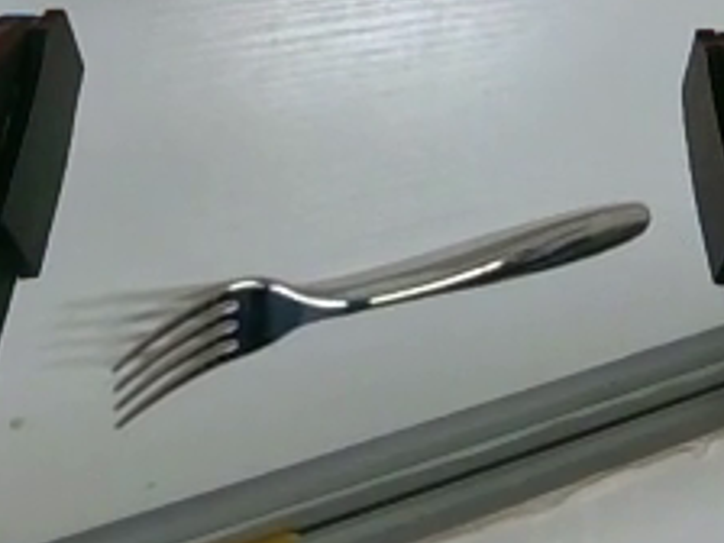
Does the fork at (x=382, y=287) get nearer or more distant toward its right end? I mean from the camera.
More distant
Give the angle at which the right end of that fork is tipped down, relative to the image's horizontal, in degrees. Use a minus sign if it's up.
-14
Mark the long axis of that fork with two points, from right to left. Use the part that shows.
(x=650, y=218) and (x=103, y=357)
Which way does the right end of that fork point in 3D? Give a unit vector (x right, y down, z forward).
[0.92, -0.21, 0.34]
